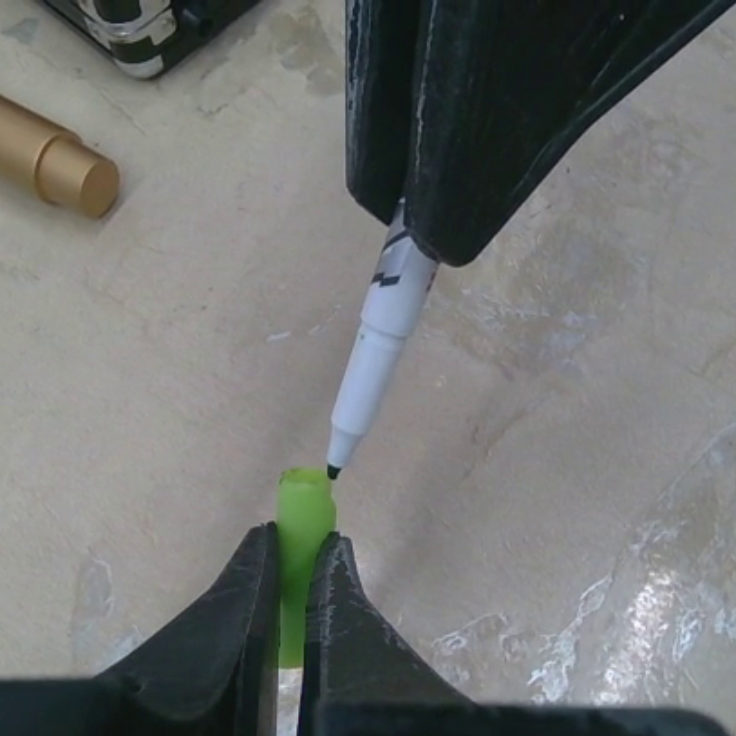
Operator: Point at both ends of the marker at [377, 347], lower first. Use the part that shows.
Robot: [332, 478] and [425, 211]
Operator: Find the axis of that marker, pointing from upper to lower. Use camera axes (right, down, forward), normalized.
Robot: x=-0.30, y=0.87, z=0.40
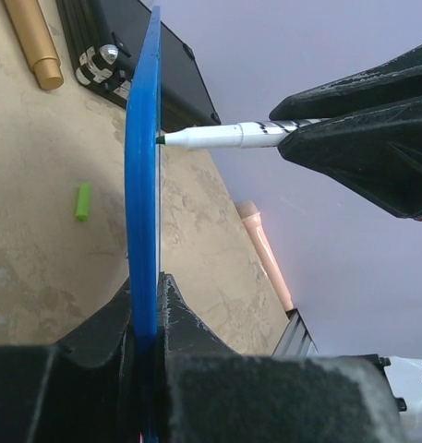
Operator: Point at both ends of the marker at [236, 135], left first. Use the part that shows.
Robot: [157, 144] and [321, 126]
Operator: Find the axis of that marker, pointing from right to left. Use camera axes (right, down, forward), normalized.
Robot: x=-0.96, y=0.14, z=-0.24
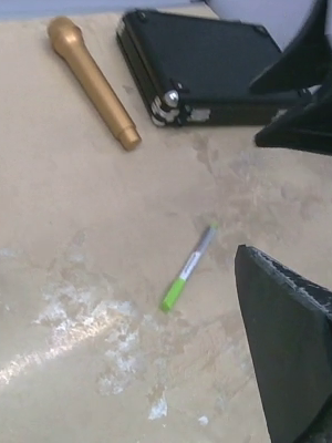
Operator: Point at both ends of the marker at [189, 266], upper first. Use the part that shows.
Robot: [215, 223] and [162, 310]
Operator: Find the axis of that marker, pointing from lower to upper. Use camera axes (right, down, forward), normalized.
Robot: x=0.44, y=-0.59, z=0.68
